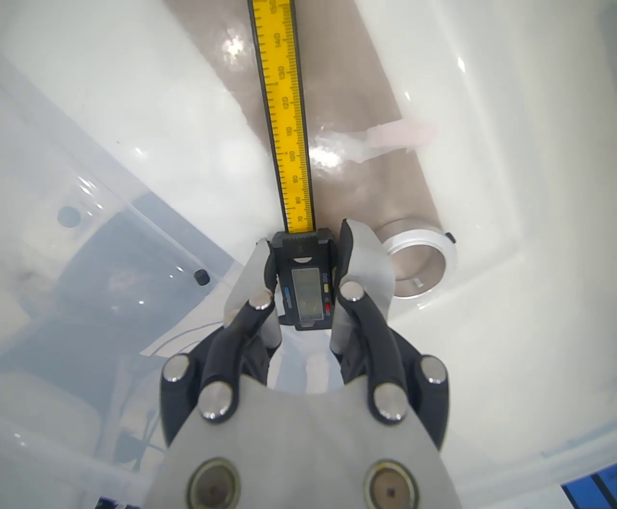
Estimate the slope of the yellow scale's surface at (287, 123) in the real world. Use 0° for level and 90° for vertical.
2°

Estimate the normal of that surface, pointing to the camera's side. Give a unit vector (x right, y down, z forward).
(0.03, 0.58, -0.81)

